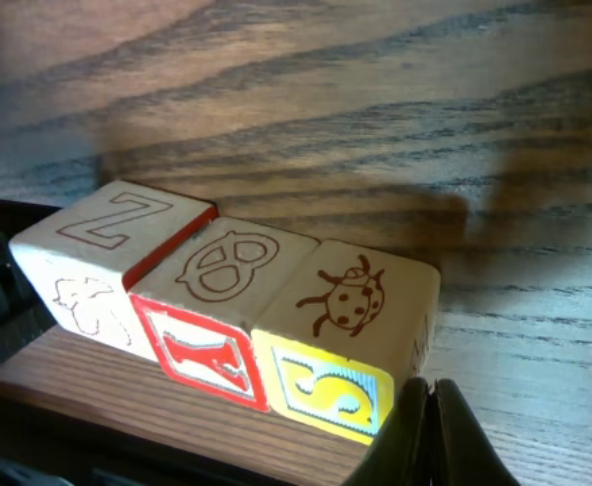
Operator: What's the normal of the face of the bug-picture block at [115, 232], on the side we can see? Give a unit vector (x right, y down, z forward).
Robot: [-0.11, -0.78, -0.61]
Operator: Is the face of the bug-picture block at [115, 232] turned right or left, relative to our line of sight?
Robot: left
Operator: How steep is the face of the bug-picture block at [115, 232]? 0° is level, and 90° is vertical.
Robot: 90 degrees
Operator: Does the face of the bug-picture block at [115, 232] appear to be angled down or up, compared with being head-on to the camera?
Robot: up
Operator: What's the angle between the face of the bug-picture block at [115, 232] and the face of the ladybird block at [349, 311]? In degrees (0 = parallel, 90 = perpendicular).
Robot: 1 degree
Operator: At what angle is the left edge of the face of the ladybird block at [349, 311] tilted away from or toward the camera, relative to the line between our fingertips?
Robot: toward by 5 degrees
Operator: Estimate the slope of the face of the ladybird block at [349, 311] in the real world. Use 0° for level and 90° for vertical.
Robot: 90 degrees
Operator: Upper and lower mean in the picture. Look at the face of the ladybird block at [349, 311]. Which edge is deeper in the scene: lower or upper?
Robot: upper
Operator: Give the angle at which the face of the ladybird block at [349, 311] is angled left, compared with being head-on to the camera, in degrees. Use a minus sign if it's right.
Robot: 2
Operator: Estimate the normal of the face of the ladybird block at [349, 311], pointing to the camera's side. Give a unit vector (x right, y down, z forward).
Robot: [-0.09, -0.78, -0.62]
